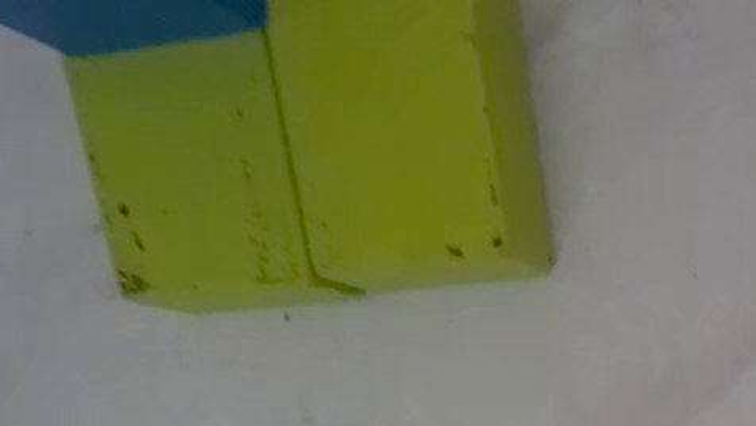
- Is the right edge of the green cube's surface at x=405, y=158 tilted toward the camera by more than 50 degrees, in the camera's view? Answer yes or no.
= No.
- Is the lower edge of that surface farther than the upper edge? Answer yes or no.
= No.
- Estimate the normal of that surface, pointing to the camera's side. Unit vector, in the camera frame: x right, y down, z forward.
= (-0.50, -0.10, -0.86)
